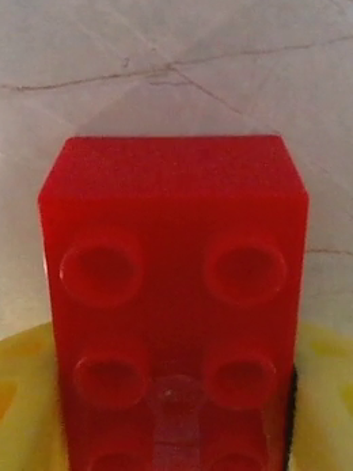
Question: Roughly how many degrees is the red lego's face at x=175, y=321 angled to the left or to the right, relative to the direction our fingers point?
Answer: 0 deg

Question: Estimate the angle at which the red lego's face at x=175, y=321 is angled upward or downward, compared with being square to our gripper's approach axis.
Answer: up by 6 deg

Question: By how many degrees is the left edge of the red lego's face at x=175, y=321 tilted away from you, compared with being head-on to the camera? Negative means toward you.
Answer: 0

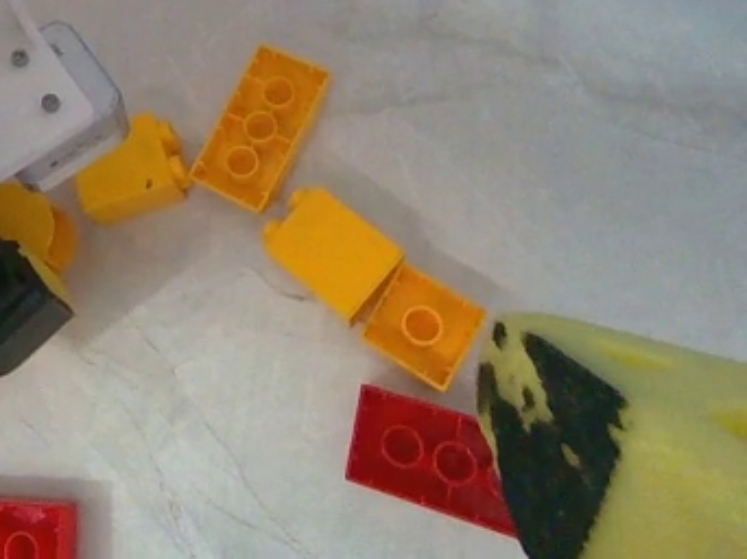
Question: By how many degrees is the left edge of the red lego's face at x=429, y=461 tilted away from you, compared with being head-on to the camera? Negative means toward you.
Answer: -5

